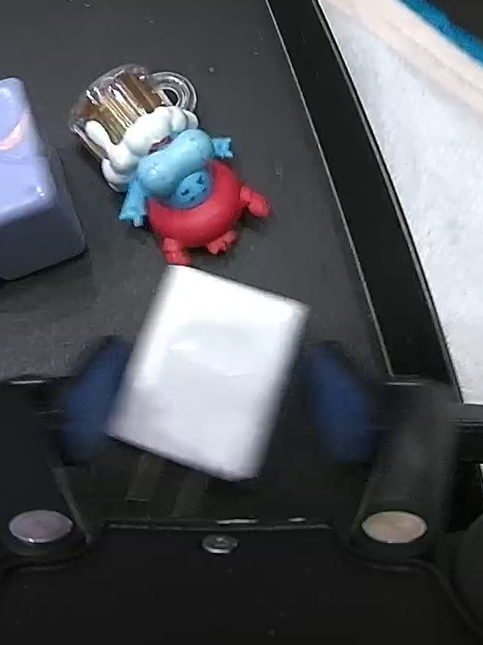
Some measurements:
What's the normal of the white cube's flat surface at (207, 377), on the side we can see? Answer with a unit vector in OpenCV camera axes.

(0.03, -0.21, -0.98)

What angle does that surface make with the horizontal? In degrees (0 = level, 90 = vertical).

1°

